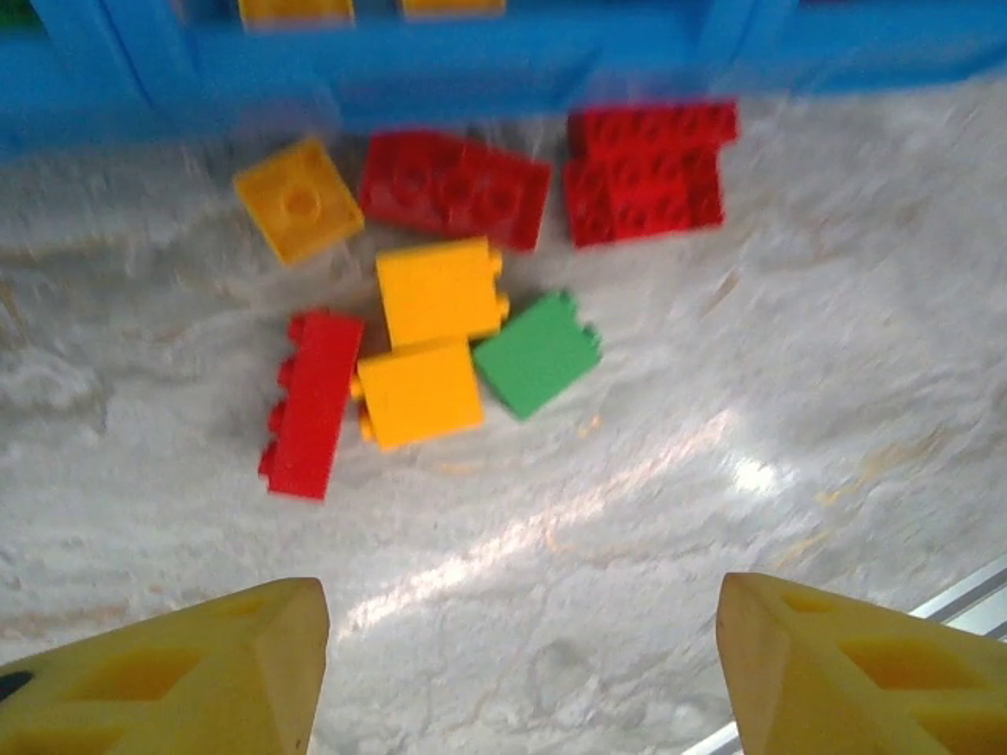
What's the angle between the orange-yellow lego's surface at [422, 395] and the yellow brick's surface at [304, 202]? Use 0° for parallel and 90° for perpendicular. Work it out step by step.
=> Normal (right, down, forward): [0.23, 0.14, -0.96]
Other normal: [0.17, 0.25, -0.95]
Result: 7 degrees
